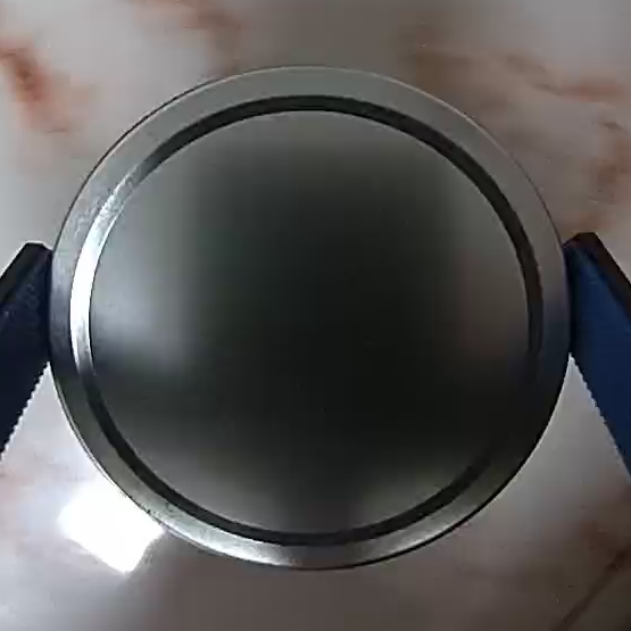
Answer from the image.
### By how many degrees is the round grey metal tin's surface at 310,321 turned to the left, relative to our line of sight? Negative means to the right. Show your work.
Normal (right, down, forward): (0.03, 0.15, -0.99)
Result: -1

